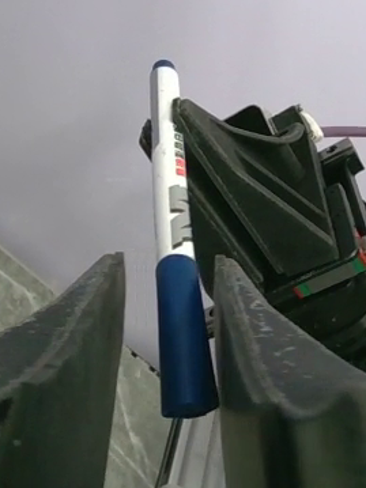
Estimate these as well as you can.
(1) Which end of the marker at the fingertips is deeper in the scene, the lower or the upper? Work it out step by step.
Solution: Ends: lower (x=192, y=417); upper (x=157, y=60)
Axis, upper to lower (right, down, forward): (0.09, 0.77, -0.63)
Result: The upper end
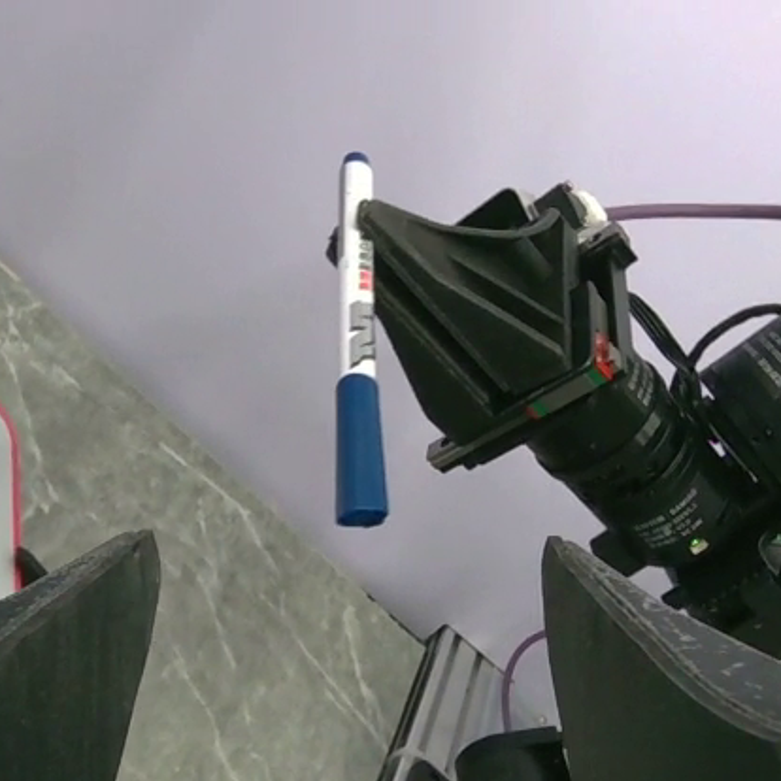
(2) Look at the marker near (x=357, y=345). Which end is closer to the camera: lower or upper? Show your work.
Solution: Ends: upper (x=349, y=153); lower (x=364, y=527)
Axis, lower to upper (right, down, forward): (-0.05, -0.76, 0.65)
Result: The lower end
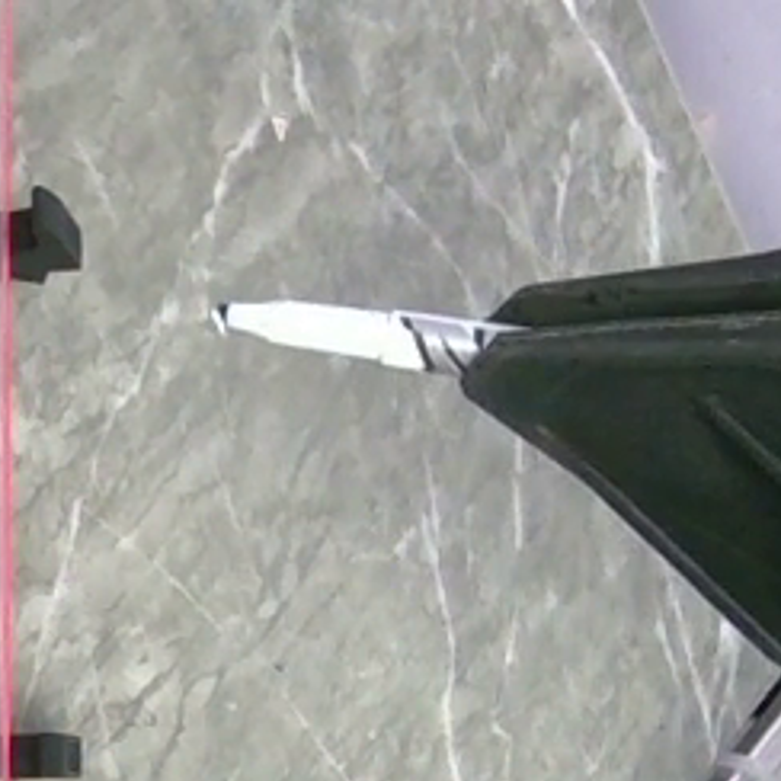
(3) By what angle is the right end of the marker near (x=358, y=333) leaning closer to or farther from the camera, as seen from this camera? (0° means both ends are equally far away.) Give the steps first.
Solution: Ends: right (x=507, y=354); left (x=215, y=313)
Axis, left to right (right, down, forward): (0.97, 0.19, -0.13)
Result: Closer to the camera by 9 deg
